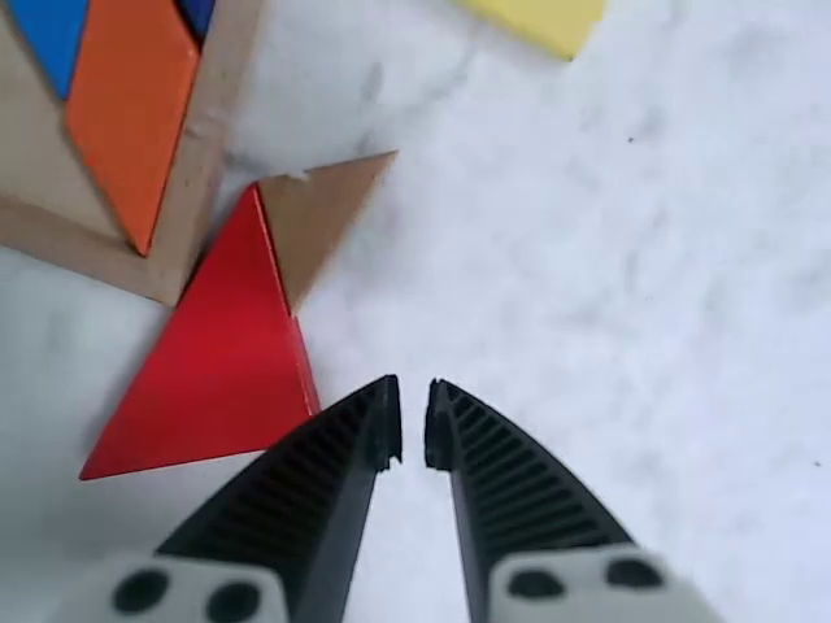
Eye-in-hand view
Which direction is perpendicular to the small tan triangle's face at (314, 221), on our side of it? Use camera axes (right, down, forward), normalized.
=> [0.07, 0.26, -0.96]
